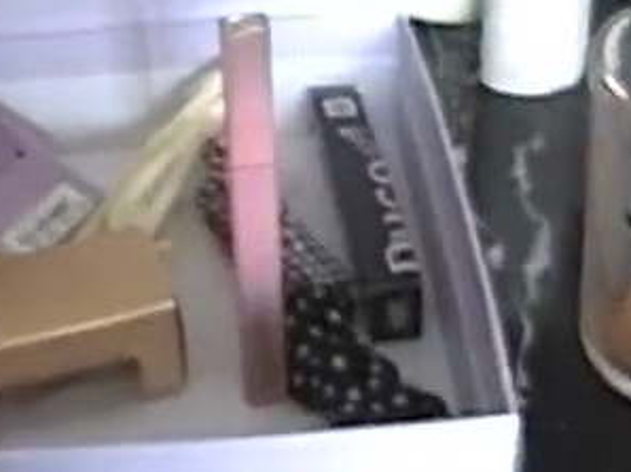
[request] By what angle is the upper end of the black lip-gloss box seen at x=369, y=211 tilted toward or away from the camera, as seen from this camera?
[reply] 51 degrees away from the camera
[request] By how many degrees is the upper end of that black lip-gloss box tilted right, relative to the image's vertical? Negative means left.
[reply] -15
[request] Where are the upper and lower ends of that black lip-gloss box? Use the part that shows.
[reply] x=333, y=82 and x=404, y=340
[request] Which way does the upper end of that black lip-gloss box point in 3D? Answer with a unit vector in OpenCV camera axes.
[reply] x=-0.14, y=-0.63, z=0.76
